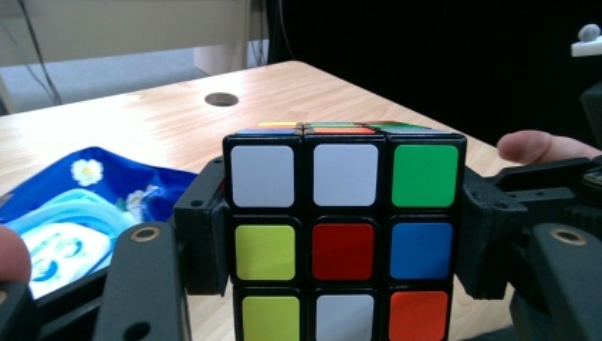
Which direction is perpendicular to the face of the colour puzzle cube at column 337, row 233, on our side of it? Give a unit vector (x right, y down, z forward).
x=-0.06, y=0.14, z=-0.99

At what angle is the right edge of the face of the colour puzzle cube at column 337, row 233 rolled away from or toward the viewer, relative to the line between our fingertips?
4 degrees toward the viewer.

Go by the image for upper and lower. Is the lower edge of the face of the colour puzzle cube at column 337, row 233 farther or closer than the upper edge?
Farther.

